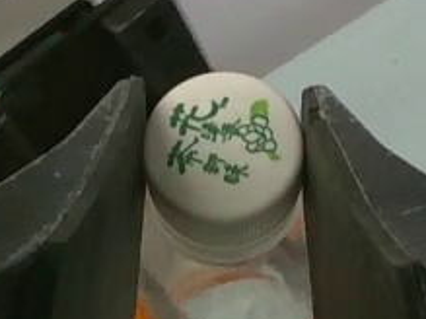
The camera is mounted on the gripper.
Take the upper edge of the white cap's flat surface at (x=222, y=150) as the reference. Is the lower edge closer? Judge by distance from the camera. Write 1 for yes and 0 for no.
1
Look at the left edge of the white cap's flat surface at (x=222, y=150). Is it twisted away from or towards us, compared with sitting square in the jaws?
Away
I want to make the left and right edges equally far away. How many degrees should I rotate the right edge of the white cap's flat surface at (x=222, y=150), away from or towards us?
Turn it 10° away from us
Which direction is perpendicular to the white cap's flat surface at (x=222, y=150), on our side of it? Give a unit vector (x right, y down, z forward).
[-0.19, -0.16, -0.97]
